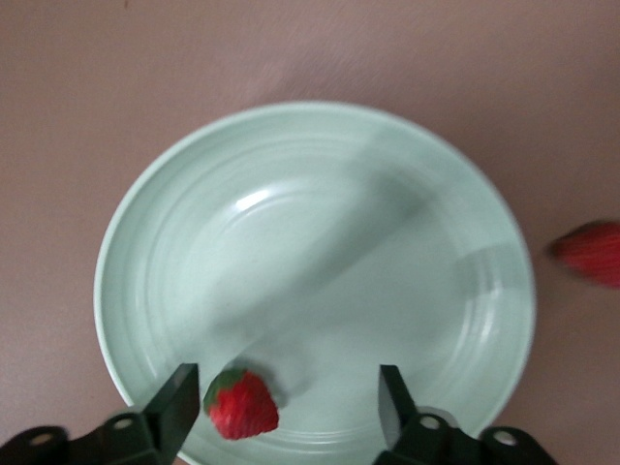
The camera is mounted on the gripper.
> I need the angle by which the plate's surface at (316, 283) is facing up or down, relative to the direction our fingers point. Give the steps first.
Normal (right, down, forward): (-0.05, 0.26, -0.96)
Fingers: (0.01, -0.08, 1.00)
Result: 11° down.
